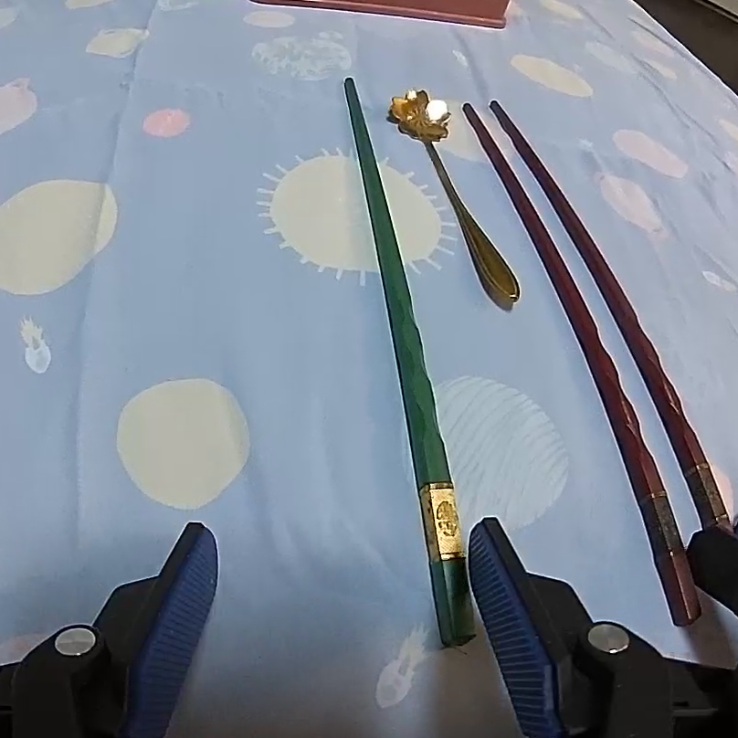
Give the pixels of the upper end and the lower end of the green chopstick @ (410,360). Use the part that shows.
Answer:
(347,78) and (460,644)
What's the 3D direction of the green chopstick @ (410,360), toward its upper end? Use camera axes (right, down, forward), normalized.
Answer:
[-0.13, -0.84, 0.53]
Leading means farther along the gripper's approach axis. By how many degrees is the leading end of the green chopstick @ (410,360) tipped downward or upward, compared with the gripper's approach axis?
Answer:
up by 43°
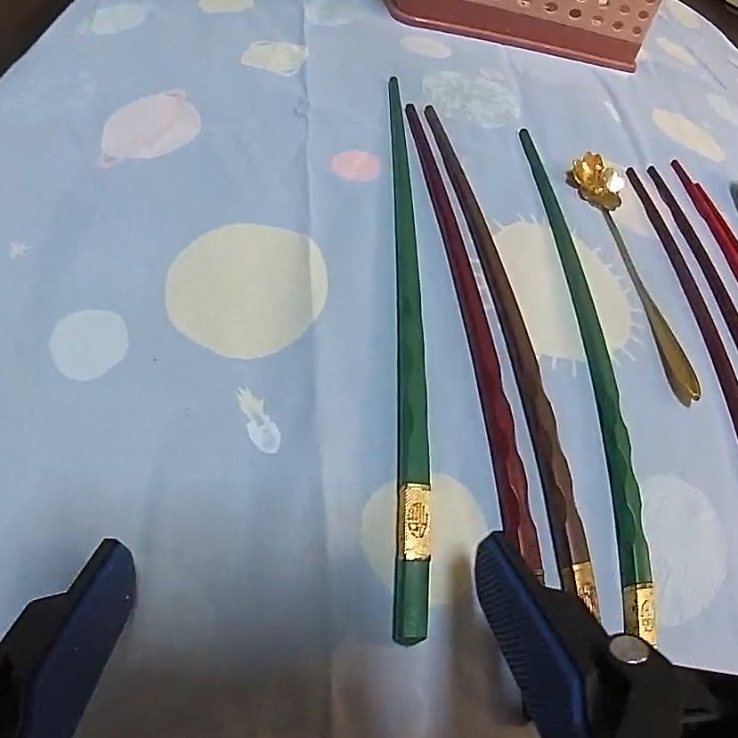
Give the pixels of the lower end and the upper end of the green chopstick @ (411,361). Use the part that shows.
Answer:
(409,645) and (392,77)
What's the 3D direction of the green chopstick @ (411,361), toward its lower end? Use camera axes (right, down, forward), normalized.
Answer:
[-0.02, 0.85, -0.52]
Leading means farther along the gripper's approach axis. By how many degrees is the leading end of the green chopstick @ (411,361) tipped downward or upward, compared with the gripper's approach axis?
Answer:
up by 46°
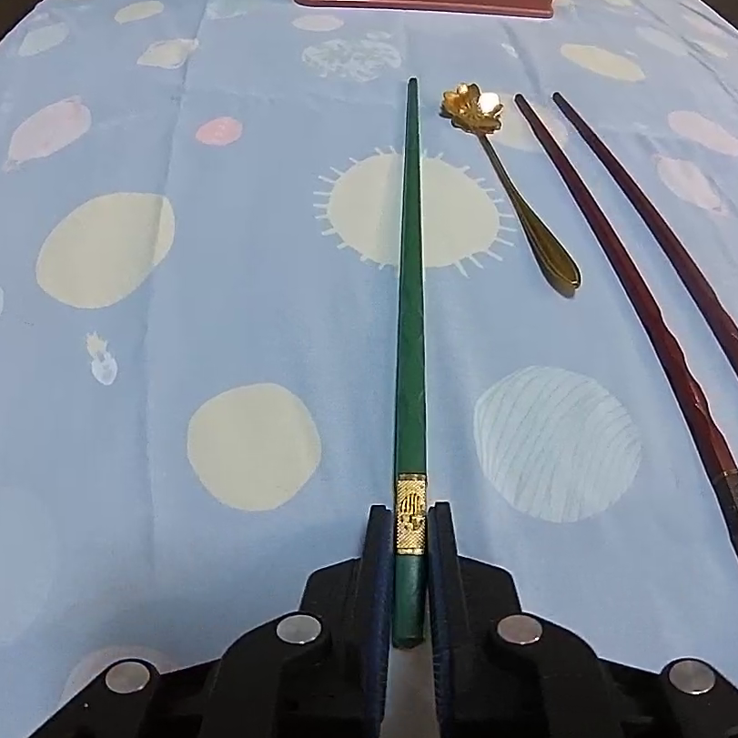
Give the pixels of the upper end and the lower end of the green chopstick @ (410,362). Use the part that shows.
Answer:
(412,78) and (409,646)
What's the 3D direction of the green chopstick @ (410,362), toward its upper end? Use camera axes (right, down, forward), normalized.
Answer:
[0.05, -0.83, 0.56]
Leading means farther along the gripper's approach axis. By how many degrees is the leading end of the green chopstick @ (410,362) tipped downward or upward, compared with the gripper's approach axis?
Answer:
up by 41°
